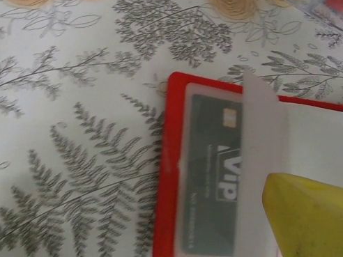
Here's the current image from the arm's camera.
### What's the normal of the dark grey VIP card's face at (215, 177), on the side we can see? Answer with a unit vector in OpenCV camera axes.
(0.29, -0.12, -0.95)

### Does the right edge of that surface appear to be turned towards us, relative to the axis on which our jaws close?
No.

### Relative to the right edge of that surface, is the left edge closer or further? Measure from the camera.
Closer.

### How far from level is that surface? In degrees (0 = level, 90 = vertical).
1°.

